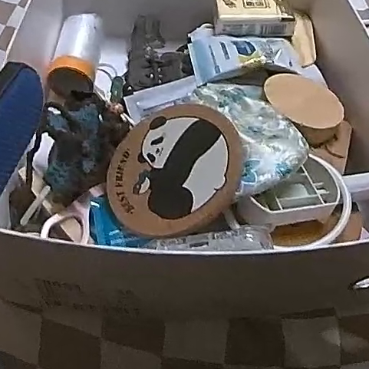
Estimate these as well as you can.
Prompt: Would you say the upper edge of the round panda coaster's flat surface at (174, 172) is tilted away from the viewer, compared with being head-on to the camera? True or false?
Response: true

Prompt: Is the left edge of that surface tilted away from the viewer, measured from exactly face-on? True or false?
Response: true

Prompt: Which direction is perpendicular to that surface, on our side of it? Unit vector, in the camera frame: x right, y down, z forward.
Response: (-0.47, -0.39, -0.79)

